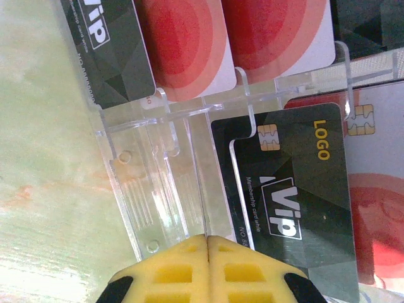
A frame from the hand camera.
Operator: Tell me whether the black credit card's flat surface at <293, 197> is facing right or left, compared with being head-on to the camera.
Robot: Left.
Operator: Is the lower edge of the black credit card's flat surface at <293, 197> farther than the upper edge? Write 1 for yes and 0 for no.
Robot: 1
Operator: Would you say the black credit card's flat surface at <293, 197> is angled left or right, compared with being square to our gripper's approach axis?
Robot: Left.
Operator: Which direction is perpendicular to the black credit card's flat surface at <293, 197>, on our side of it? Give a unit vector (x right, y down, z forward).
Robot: [-0.53, 0.29, -0.79]
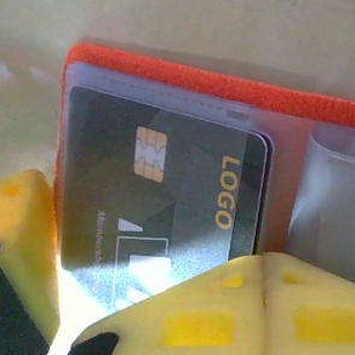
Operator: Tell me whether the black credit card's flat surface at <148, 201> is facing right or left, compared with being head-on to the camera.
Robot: Left.
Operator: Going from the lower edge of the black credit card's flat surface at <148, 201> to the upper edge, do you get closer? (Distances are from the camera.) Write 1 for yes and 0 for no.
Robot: 1
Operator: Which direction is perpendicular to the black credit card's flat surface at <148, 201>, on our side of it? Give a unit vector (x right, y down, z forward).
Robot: [-0.57, 0.27, -0.77]
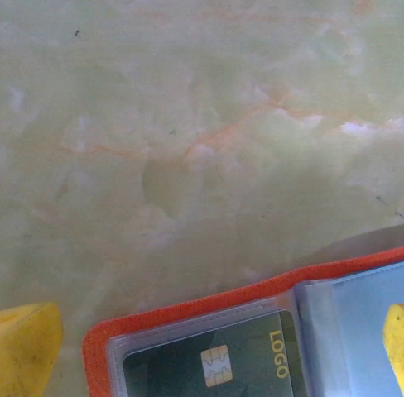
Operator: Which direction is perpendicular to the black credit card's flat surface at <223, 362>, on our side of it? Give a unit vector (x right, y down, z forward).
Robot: [0.22, -0.09, -0.97]
